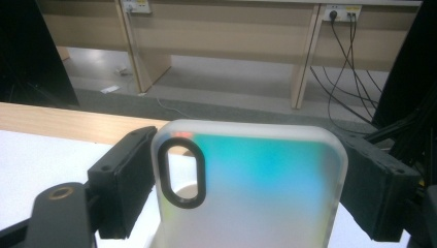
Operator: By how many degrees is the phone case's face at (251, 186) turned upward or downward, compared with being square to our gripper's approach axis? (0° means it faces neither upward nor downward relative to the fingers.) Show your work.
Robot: Normal (right, down, forward): x=-0.04, y=0.34, z=-0.94
Fingers: x=0.00, y=-0.29, z=0.96
Result: 3° downward
